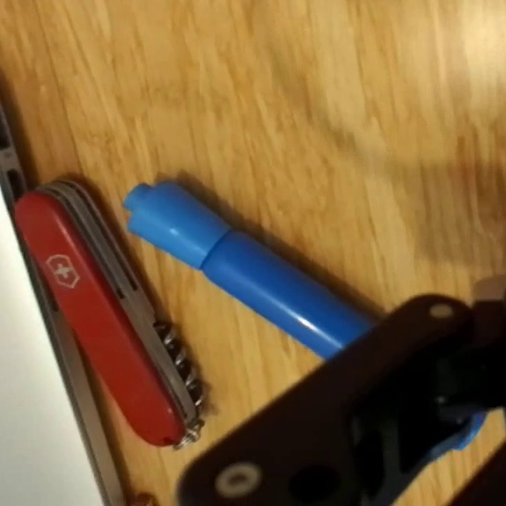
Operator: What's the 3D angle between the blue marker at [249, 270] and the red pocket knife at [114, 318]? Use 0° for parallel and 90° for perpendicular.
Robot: 35 degrees
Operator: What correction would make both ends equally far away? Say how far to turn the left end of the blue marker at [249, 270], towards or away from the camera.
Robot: turn it 10 degrees towards the camera
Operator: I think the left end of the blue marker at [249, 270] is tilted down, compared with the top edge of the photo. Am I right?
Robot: no
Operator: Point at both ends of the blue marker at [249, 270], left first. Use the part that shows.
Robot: [131, 190] and [359, 345]
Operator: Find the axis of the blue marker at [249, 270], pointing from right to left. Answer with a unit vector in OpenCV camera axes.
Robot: (-0.80, -0.57, 0.18)
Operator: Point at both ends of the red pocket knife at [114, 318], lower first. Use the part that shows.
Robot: [186, 446] and [39, 187]
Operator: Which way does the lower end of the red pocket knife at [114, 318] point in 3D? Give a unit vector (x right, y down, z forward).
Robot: (0.43, 0.88, 0.18)
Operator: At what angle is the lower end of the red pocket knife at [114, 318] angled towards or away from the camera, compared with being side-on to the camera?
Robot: 11 degrees away
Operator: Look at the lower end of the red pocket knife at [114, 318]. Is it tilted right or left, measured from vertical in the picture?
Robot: right
